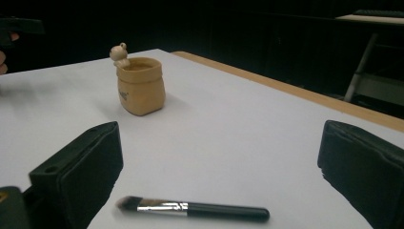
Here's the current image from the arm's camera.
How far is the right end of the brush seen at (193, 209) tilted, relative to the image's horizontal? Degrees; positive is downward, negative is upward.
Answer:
5
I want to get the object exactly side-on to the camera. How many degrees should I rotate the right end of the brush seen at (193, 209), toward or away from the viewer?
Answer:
turn it away from the viewer by 5 degrees
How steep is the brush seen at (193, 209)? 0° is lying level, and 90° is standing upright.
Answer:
1 degree
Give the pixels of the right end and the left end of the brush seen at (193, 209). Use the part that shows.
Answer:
(269, 215) and (117, 203)
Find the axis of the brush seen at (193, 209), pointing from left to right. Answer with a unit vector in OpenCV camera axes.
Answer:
x=1.00, y=0.05, z=-0.07
